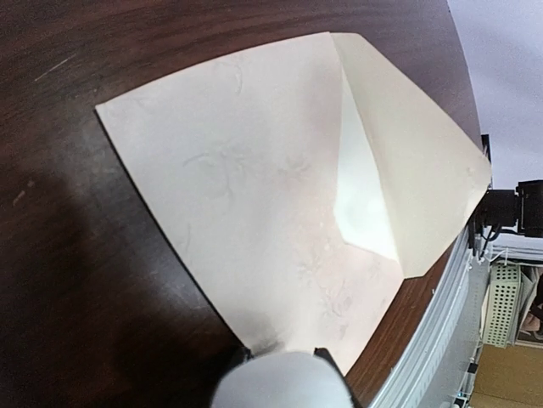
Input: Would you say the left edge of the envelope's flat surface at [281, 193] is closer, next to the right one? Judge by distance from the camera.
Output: Yes.
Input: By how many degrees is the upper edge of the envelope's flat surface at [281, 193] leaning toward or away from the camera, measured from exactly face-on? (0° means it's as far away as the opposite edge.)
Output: Away by 2°.
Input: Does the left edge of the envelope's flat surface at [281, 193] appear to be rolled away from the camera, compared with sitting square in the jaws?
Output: No.
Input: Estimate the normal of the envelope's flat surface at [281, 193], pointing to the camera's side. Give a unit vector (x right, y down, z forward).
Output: x=0.65, y=0.01, z=-0.76
